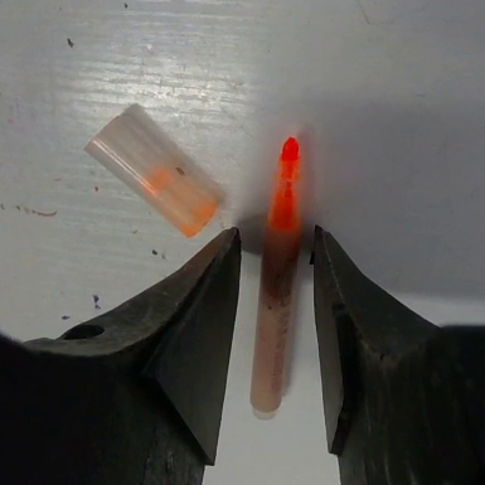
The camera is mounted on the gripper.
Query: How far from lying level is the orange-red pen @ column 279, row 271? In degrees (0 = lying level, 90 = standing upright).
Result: 2 degrees
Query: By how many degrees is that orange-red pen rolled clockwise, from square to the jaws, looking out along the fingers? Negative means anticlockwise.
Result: 6
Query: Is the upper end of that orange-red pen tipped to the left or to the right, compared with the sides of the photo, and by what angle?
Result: 6 degrees to the right
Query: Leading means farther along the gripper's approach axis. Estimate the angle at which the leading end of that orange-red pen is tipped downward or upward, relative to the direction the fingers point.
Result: 66 degrees upward
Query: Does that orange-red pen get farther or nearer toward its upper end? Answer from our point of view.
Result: nearer
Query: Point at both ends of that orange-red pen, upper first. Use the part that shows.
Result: column 292, row 137 and column 264, row 417
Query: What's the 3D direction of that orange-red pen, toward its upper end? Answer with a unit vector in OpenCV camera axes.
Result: [0.05, -0.84, -0.55]
